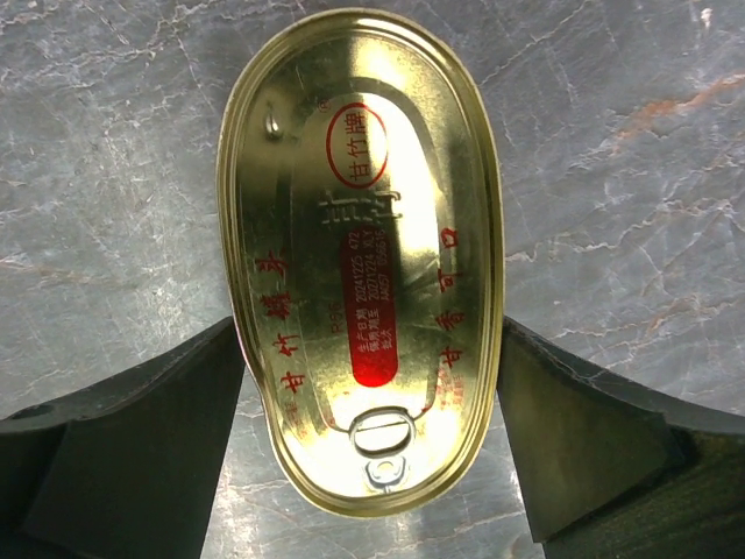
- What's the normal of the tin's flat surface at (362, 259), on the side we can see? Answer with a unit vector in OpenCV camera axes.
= [0.08, 0.23, -0.97]
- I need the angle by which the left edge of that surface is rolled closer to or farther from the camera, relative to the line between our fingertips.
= Closer to the camera by 4°
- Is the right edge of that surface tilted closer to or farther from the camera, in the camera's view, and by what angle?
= Farther from the camera by 3°
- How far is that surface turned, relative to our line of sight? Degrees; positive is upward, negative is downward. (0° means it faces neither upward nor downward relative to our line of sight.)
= -10
